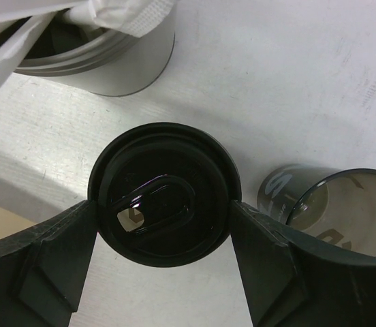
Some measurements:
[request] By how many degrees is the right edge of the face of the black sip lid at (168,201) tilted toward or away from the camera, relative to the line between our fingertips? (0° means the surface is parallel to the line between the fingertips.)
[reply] toward by 1 degree
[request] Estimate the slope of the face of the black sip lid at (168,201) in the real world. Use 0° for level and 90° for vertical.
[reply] 2 degrees
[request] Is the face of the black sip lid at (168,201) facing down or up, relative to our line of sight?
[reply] down
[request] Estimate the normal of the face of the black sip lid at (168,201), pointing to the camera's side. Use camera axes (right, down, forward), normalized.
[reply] [0.08, 0.13, -0.99]
